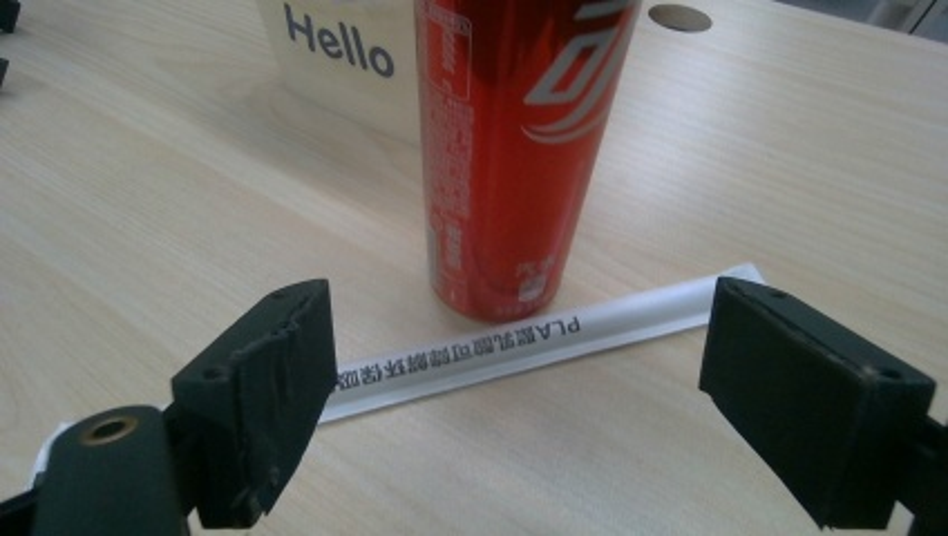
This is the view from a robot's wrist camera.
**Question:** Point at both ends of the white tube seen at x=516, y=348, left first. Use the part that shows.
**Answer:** x=316, y=397 and x=723, y=296

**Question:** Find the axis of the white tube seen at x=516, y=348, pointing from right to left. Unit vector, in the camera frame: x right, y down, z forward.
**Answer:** x=-0.96, y=0.20, z=-0.22

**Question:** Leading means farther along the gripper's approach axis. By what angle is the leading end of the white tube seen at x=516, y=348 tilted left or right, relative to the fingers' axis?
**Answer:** Right by 75 deg.

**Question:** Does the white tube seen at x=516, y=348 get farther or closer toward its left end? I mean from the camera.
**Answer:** Closer.

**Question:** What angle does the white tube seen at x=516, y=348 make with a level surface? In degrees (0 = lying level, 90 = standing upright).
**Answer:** 1 deg.

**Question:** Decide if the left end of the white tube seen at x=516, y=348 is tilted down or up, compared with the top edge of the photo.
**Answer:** Down.

